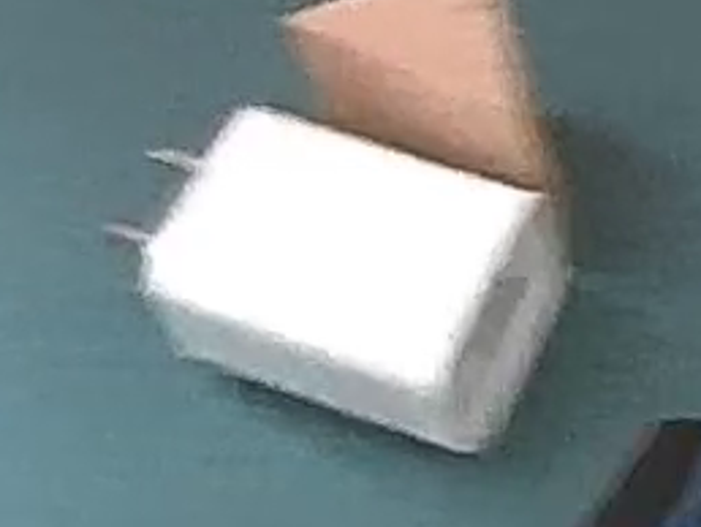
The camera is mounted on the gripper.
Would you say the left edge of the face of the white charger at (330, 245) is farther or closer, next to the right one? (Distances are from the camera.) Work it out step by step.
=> Normal (right, down, forward): [-0.31, -0.53, -0.79]
Result: Farther.
